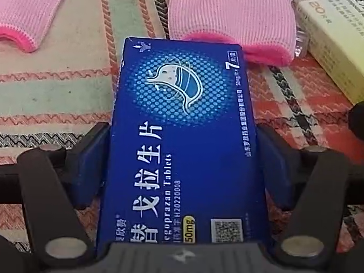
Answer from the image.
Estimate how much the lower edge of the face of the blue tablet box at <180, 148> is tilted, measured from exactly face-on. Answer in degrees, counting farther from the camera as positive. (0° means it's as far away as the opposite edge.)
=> -34
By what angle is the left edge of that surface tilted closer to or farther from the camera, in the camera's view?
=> 5 degrees closer to the camera
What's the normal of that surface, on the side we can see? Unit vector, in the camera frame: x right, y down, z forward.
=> [0.08, -0.58, -0.81]
